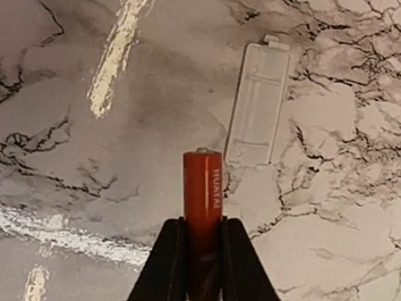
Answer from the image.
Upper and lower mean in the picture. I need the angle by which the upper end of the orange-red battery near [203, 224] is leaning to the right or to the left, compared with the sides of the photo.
left by 1 deg

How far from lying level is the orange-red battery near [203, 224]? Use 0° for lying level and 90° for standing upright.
6 deg

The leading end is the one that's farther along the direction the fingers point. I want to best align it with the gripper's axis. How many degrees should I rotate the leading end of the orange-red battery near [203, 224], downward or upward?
turn it down by 57 deg

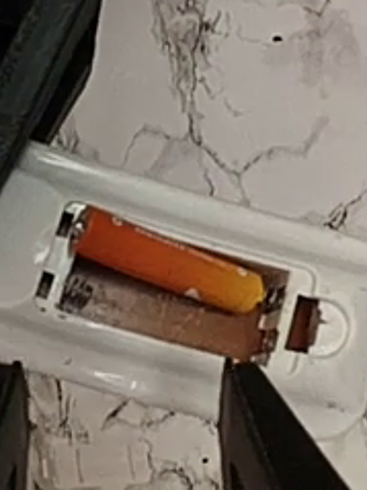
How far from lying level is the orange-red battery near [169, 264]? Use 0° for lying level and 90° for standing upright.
32 deg

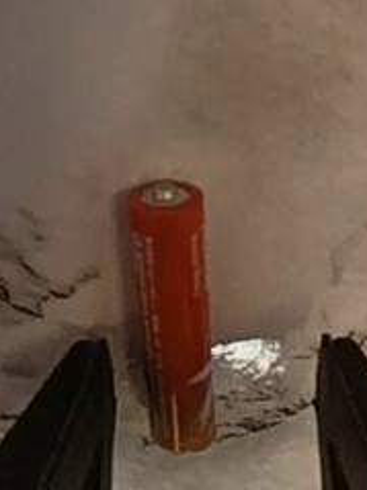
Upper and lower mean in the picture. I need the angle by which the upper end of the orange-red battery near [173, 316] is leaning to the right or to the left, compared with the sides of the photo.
left by 3 deg

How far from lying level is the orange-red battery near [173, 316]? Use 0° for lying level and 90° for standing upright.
1 deg

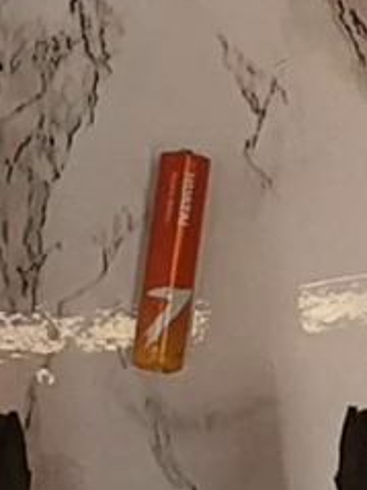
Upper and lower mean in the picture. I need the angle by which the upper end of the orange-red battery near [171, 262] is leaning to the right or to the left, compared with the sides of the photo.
right by 7 deg

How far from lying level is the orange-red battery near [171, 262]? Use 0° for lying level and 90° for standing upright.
1 deg

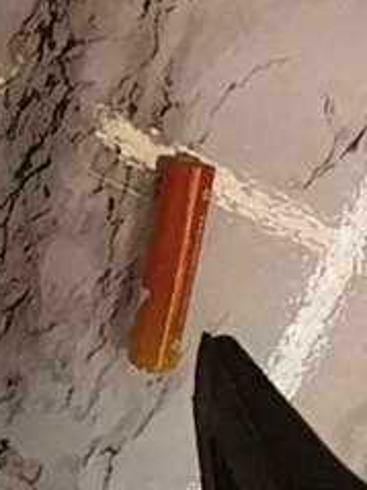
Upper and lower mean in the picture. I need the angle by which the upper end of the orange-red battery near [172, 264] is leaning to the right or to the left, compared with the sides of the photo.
right by 10 deg

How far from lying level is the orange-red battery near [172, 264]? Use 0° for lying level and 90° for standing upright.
1 deg

